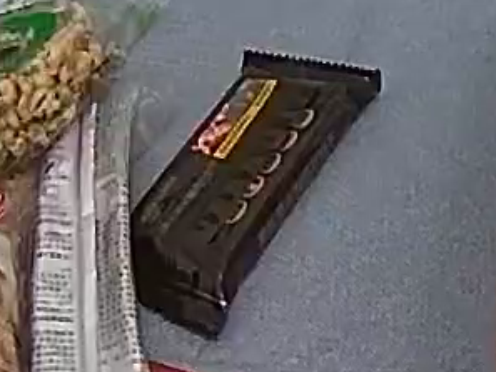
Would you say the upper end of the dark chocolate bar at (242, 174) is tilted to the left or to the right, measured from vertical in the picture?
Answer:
right
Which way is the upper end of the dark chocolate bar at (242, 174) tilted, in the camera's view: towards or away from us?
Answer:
away
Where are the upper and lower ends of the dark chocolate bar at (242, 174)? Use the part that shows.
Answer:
(341, 42) and (149, 310)
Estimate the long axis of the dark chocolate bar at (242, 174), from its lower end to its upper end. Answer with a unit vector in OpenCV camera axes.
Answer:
x=0.44, y=-0.60, z=0.67
